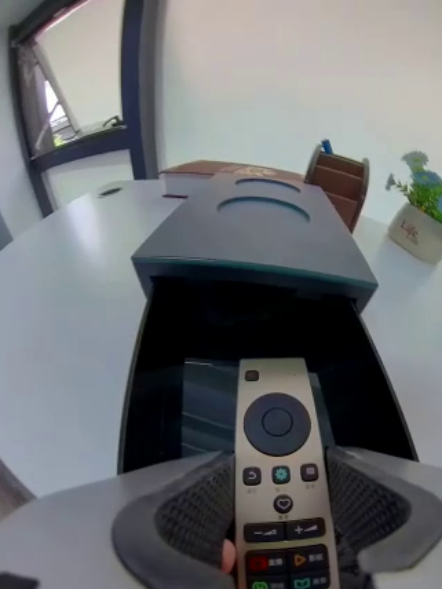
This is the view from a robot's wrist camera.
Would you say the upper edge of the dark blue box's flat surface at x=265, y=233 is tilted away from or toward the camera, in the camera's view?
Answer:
away
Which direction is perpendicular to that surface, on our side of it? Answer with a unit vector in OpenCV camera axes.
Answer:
x=-0.03, y=-0.76, z=-0.65
